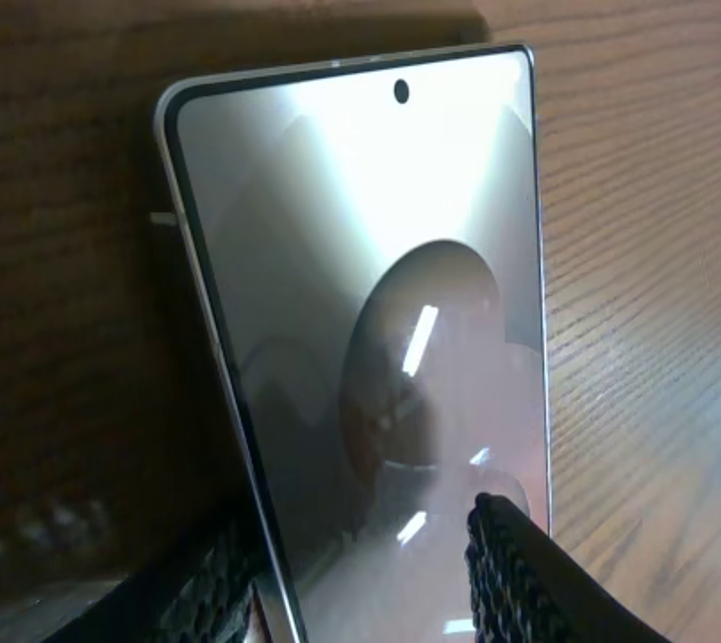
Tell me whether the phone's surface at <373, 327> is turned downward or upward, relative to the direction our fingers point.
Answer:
up
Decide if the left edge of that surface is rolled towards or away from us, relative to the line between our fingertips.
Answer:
towards
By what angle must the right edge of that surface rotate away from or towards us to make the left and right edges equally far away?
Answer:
turn it towards us by 41°
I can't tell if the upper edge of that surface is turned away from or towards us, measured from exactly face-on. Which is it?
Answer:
towards
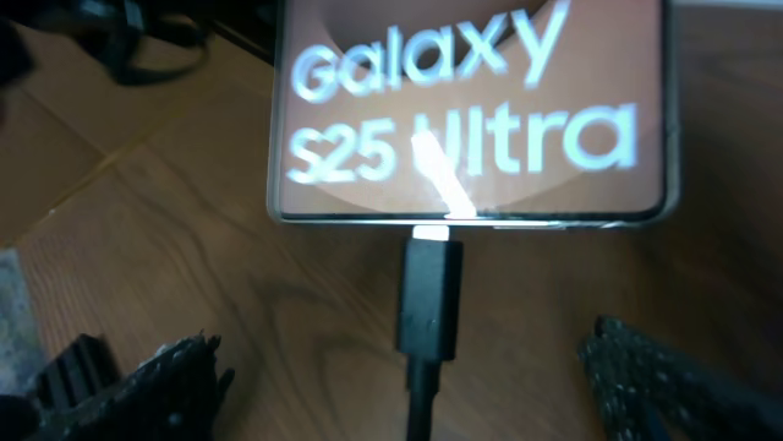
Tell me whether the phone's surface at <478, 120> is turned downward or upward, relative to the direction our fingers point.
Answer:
up
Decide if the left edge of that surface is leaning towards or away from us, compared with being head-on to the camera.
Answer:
away
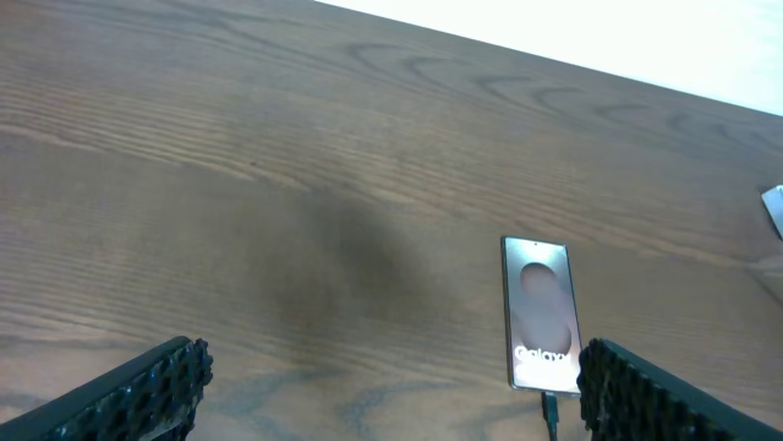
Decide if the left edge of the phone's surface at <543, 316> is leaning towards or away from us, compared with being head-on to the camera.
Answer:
towards
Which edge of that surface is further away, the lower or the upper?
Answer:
upper
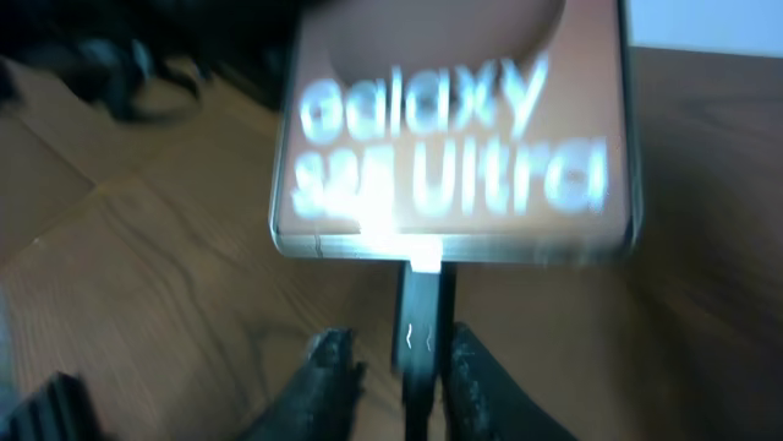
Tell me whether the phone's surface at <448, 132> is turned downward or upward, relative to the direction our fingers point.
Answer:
up
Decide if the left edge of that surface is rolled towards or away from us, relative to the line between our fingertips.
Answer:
away
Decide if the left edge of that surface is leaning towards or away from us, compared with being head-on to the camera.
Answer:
away
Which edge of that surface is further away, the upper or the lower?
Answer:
upper
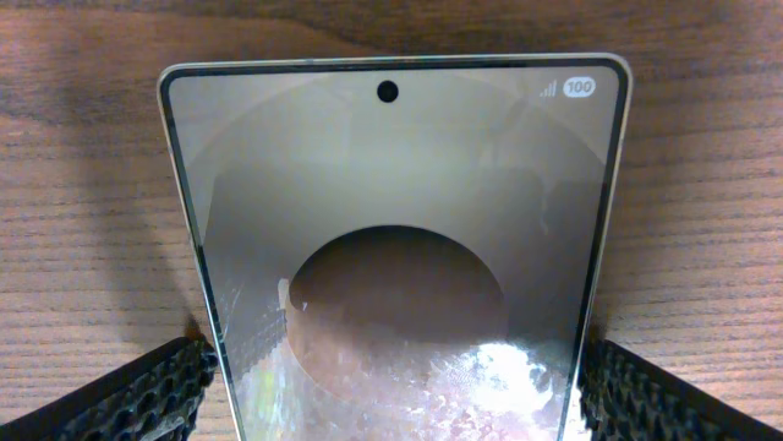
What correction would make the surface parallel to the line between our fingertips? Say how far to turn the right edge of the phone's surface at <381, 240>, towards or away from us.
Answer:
0°
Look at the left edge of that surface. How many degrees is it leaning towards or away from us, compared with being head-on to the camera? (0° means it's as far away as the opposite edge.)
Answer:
away by 2°
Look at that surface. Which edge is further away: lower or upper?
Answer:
lower
